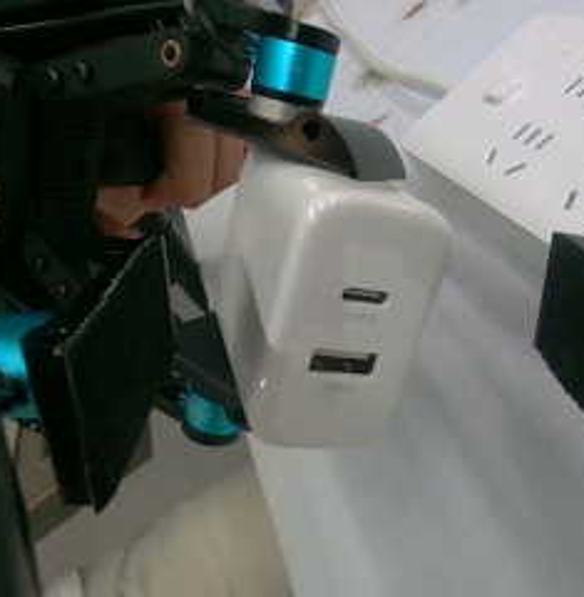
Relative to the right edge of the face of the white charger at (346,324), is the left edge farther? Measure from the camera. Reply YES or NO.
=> NO
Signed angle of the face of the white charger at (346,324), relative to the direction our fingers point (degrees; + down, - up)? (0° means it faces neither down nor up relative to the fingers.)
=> 6
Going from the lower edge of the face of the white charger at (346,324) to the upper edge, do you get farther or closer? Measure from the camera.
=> closer
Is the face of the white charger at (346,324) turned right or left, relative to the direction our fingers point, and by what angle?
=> right by 11°
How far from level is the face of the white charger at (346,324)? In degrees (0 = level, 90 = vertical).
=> 76°
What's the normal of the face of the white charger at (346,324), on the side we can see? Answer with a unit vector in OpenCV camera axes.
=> (0.16, 0.40, -0.90)
